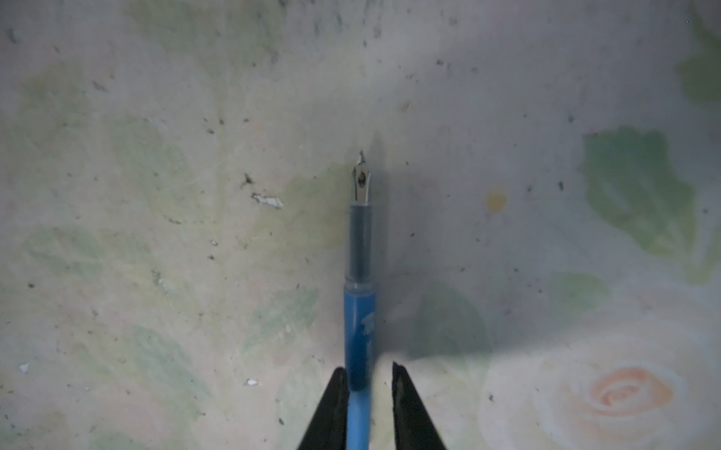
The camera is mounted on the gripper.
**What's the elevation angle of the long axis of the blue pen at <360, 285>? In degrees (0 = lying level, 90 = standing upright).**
4°

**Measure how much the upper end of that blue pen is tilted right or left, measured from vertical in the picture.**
1° right

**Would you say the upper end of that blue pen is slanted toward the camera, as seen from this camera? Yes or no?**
yes

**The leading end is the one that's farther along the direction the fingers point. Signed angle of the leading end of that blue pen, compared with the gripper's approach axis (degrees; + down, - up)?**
-74

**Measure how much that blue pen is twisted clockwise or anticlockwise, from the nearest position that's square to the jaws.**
1° clockwise

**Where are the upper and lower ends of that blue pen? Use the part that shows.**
<361, 151> and <358, 449>

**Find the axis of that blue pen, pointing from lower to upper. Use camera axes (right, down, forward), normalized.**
[0.01, -0.99, -0.15]

